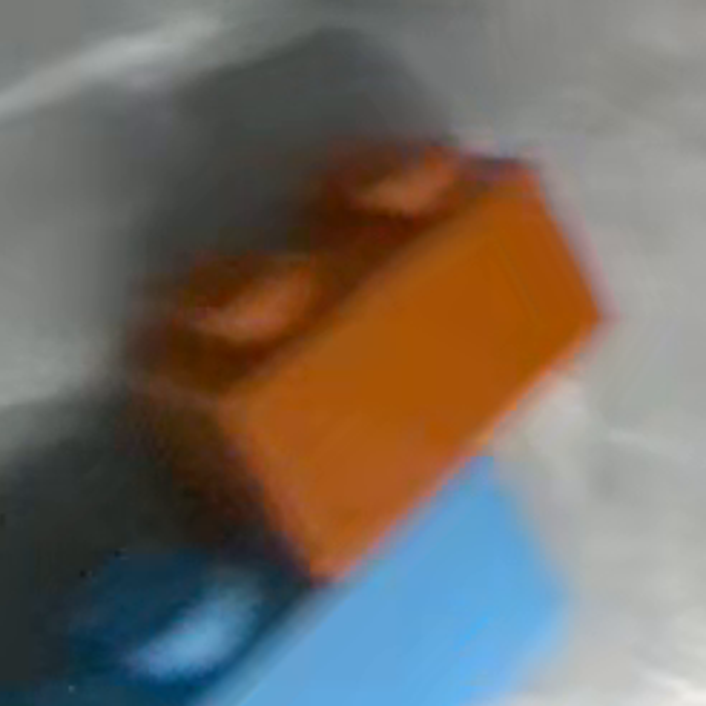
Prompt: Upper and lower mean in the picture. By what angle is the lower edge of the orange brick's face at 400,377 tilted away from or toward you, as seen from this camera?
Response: 1 degree toward me

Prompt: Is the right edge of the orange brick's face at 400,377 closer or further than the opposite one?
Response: Further

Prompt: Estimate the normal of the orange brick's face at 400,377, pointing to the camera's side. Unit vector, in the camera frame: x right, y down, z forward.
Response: (0.44, -0.02, -0.90)

